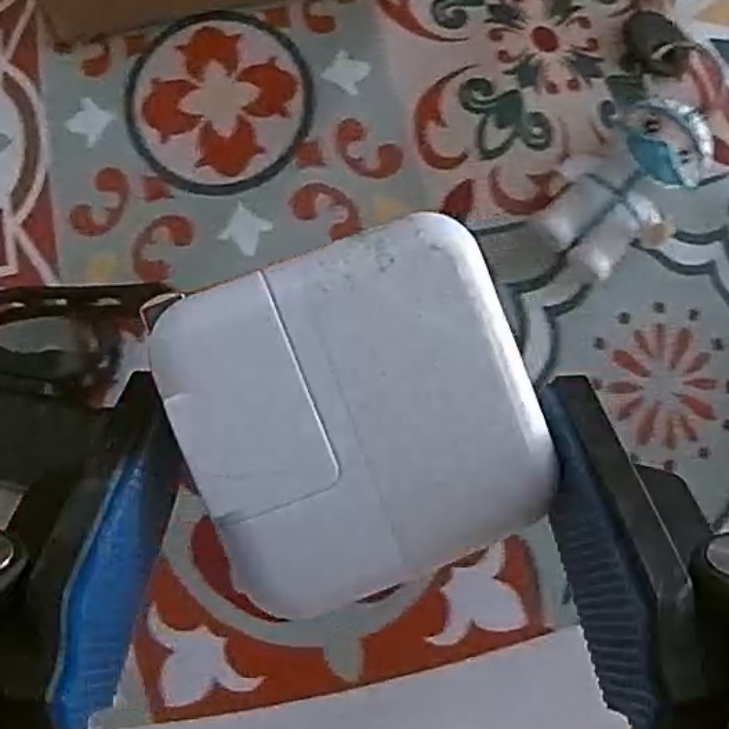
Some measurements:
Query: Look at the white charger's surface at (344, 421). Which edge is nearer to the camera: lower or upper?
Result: The upper edge
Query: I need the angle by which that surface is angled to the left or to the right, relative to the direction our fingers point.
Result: To the right by 3°
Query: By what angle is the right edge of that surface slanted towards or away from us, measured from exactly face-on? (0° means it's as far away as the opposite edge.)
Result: Away from us by 3°
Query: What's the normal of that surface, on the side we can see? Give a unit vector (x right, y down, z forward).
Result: (0.08, 0.08, -0.99)
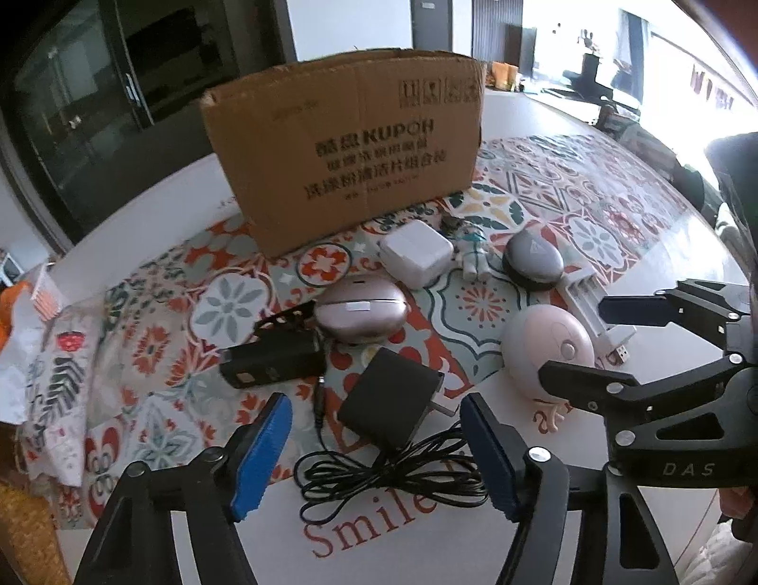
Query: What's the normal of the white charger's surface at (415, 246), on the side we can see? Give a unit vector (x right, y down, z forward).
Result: (0.03, -0.56, -0.83)
